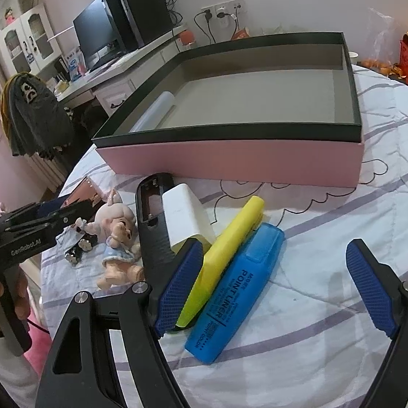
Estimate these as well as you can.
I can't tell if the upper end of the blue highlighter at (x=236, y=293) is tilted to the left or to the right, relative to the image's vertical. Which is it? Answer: To the right.
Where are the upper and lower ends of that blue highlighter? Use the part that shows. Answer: (x=275, y=226) and (x=195, y=358)
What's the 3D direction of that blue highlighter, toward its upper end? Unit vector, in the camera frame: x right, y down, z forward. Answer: x=0.58, y=-0.79, z=0.22
